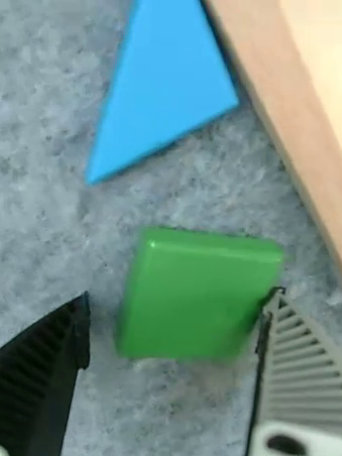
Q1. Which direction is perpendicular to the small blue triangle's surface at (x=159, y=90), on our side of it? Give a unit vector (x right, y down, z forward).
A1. (0.17, 0.44, -0.88)

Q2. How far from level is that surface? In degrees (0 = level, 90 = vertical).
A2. 4°

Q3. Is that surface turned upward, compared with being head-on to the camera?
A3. no

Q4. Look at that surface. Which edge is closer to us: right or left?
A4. left

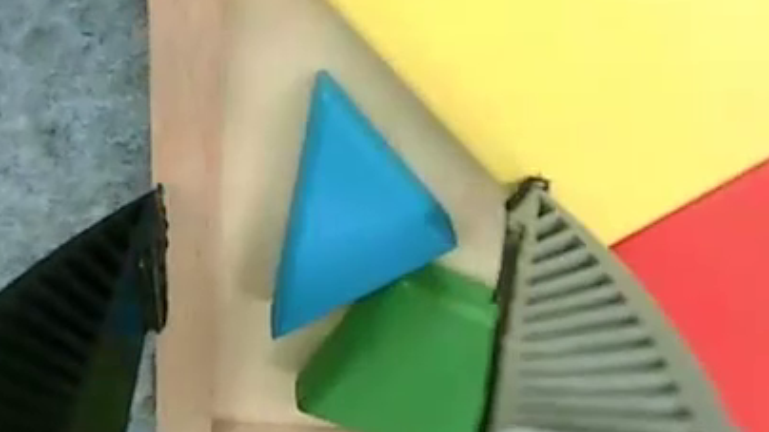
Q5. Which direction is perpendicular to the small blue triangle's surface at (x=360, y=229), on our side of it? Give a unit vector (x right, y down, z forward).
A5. (0.10, 0.57, -0.82)

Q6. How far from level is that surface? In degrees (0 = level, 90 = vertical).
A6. 6°

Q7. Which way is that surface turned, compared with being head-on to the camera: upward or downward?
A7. down

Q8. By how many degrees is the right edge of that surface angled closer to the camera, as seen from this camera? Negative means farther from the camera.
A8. -6

